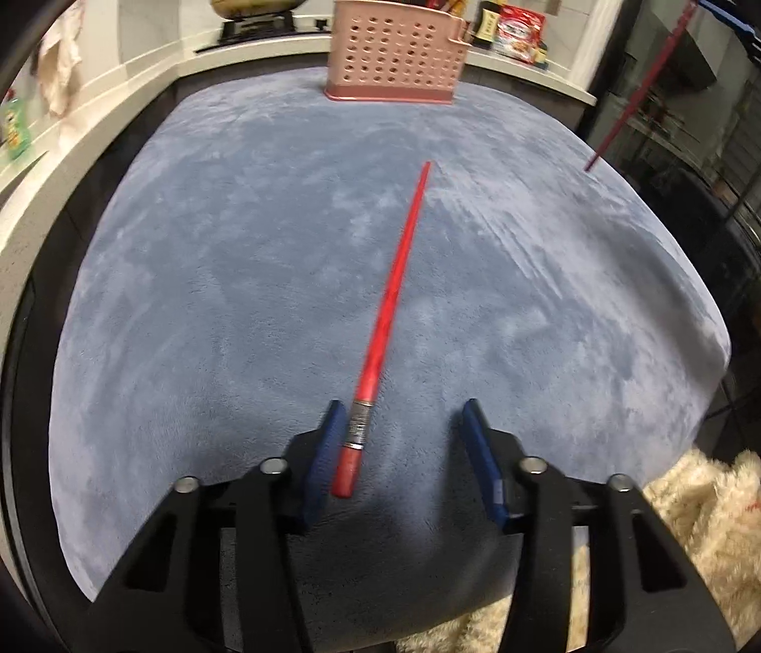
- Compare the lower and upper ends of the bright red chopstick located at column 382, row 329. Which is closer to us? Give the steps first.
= Ends: lower column 340, row 497; upper column 428, row 161
Axis, upper to lower (right, down, forward): [-0.22, 0.82, -0.52]
Result: lower
